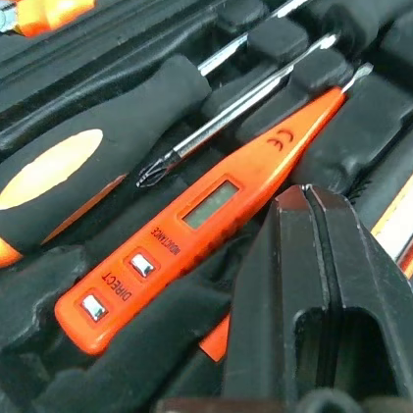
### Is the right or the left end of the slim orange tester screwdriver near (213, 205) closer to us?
left

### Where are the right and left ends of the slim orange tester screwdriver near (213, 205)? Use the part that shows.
(343, 91) and (66, 335)

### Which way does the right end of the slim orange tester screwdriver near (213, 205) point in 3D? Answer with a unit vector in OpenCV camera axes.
(0.72, -0.64, 0.26)

